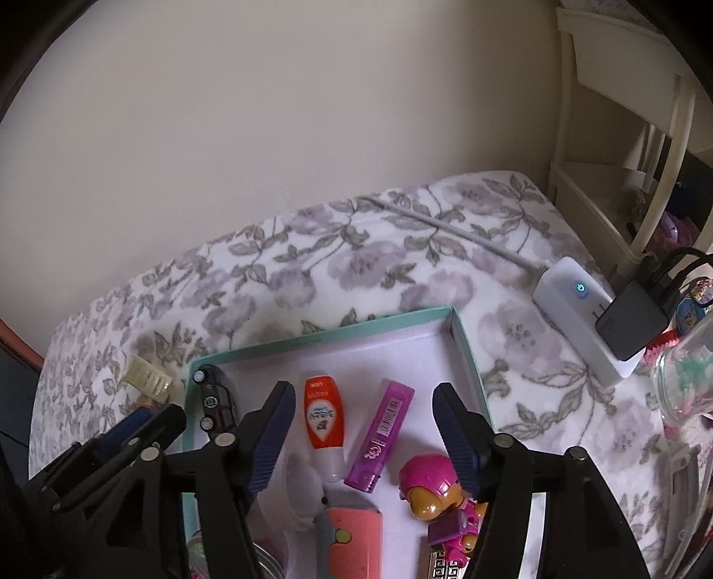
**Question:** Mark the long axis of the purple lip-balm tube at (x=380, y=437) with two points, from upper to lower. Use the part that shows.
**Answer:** (x=401, y=383) and (x=358, y=490)

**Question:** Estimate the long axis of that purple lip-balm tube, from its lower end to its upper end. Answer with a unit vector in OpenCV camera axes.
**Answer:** [0.38, -0.79, 0.49]

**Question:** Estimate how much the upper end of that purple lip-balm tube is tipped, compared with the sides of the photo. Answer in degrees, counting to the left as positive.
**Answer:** -22

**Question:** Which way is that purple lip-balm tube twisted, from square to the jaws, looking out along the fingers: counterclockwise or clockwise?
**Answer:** CW

